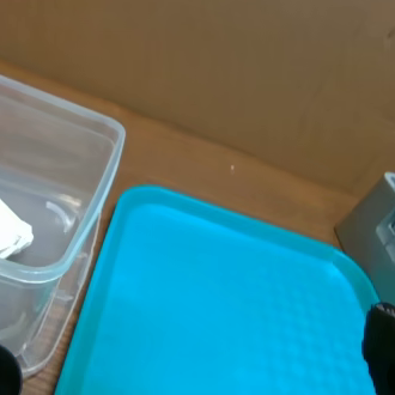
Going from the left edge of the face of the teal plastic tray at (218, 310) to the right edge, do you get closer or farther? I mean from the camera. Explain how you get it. Normal (right, down, forward): (0.38, -0.75, -0.54)
Result: Farther
